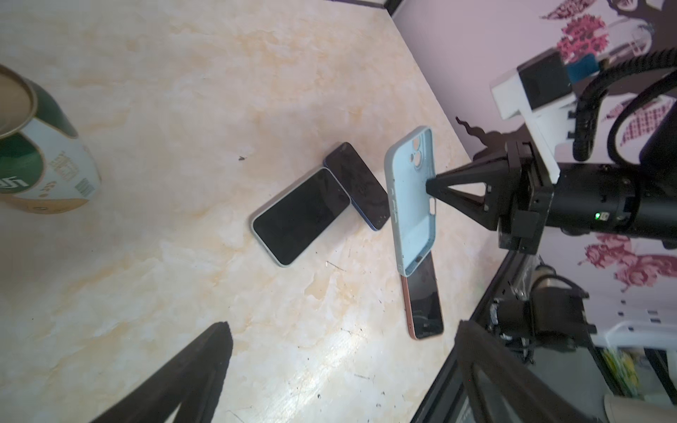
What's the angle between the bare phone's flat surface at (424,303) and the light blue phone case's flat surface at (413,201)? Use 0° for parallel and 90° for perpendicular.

31°

